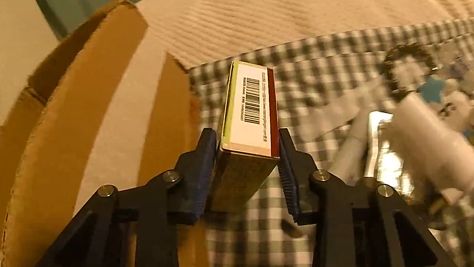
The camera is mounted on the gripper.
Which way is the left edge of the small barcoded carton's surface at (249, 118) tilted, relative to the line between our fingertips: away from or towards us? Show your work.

Normal (right, down, forward): (0.17, -0.50, -0.85)
Line between the fingertips: (1.00, 0.01, -0.02)
Result: Towards

